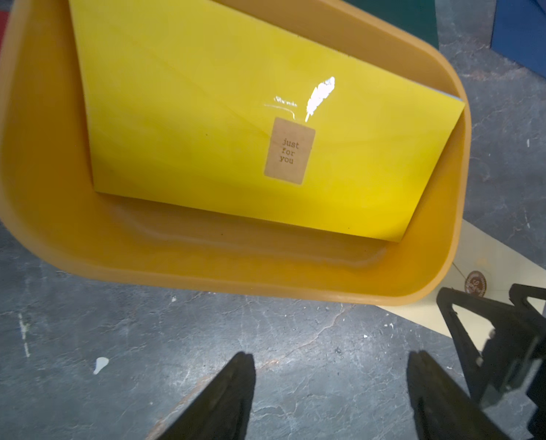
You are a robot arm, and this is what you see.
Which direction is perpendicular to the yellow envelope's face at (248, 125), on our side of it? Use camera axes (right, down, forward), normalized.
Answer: [0.00, 0.42, -0.91]
